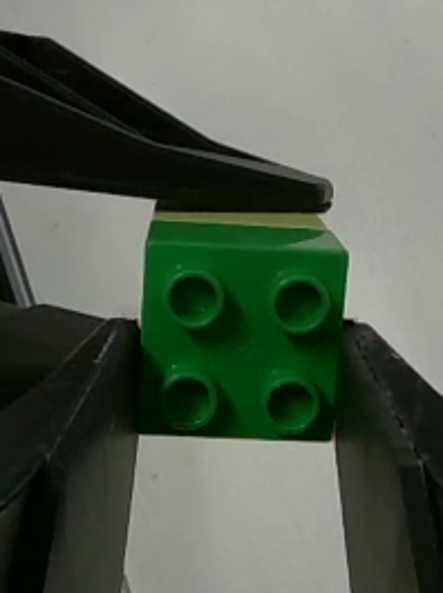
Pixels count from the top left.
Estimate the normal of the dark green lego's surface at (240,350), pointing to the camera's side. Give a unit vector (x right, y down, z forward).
x=-0.04, y=0.20, z=-0.98
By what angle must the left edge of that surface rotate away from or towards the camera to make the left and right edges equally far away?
Turn it towards the camera by 1 deg.
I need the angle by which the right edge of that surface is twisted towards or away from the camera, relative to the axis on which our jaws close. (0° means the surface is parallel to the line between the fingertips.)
0 deg.
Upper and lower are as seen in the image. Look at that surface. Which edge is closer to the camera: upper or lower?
Upper.
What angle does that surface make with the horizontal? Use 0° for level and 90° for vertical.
41 deg.
